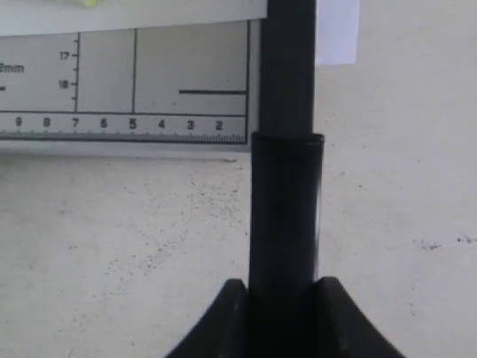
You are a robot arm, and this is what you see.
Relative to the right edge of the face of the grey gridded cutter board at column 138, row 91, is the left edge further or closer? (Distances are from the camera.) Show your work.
Normal (right, down, forward): x=-0.15, y=-0.05, z=-0.99
Result: further
